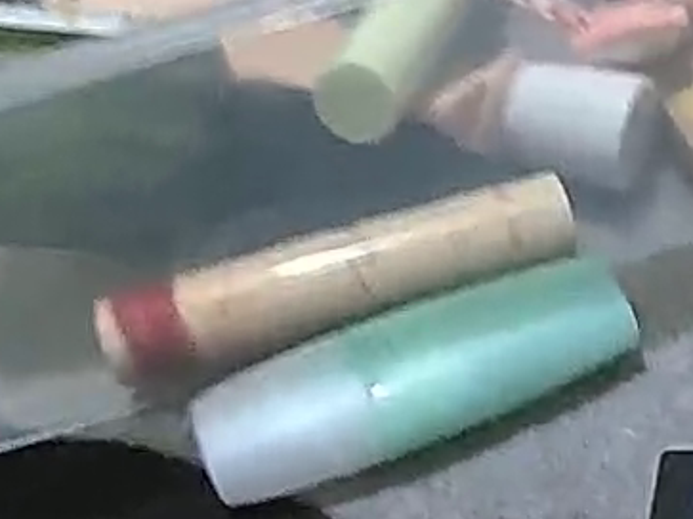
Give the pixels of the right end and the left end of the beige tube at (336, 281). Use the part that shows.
(570, 202) and (104, 361)
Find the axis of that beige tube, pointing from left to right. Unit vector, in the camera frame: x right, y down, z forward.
(0.95, -0.32, -0.06)
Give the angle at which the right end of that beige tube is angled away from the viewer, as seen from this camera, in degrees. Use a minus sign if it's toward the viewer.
-4
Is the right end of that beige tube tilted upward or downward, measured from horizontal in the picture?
Upward.
